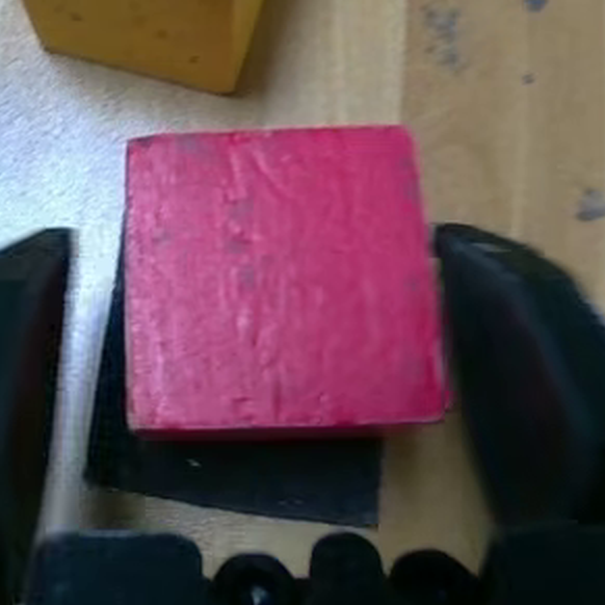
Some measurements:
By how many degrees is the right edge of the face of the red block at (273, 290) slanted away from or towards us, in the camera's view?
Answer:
3° away from us
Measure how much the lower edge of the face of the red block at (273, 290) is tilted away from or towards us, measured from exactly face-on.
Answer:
12° towards us
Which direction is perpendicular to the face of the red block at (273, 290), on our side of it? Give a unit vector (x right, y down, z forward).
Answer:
x=0.09, y=-0.20, z=-0.98
